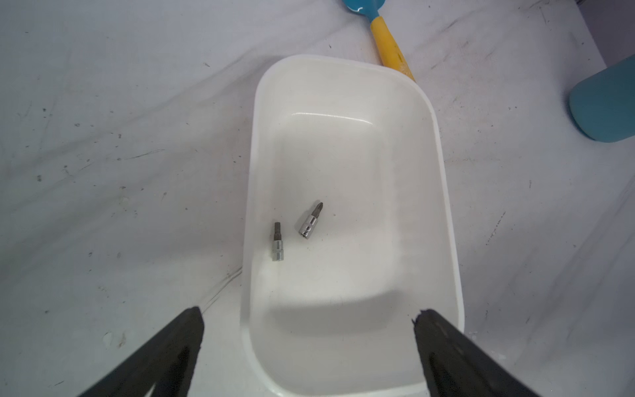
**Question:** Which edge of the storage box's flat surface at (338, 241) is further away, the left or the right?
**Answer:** right

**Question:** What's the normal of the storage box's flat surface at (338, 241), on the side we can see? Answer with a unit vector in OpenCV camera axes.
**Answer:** x=0.22, y=-0.22, z=-0.95

